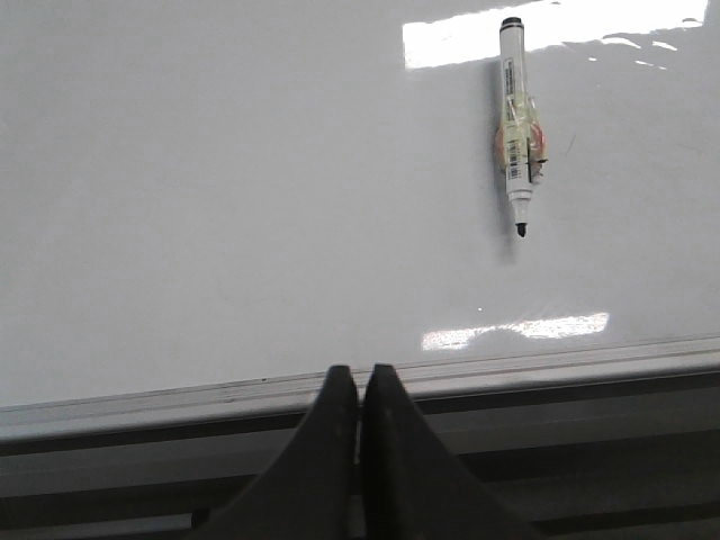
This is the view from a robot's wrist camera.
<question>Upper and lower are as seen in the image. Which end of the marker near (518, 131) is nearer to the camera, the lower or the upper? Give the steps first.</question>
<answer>Ends: upper (509, 17); lower (525, 236)
Axis, lower to upper (right, down, forward): x=-0.03, y=-0.99, z=0.12
Result: The lower end</answer>
